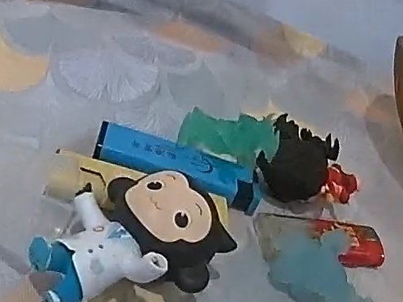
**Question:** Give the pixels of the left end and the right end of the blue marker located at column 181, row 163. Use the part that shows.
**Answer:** column 98, row 136 and column 262, row 192

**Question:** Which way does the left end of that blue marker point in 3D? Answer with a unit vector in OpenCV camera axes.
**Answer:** (-0.93, -0.31, -0.19)

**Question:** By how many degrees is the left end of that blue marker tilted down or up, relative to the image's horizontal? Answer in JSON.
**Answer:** {"direction": "up", "degrees": 19}

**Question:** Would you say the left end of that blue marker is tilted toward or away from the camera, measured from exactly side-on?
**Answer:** toward

